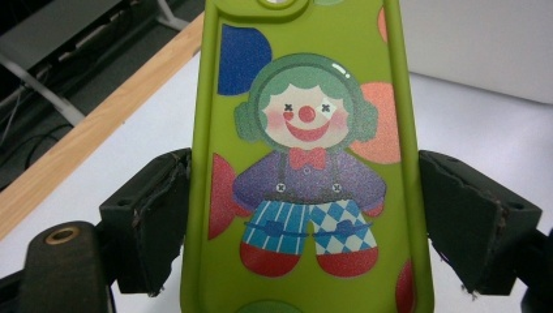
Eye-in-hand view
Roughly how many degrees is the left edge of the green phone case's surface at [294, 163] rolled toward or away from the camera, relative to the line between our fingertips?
0°
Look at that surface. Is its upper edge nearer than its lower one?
no
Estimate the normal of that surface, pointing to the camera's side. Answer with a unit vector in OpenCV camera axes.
(0.00, -0.24, -0.97)
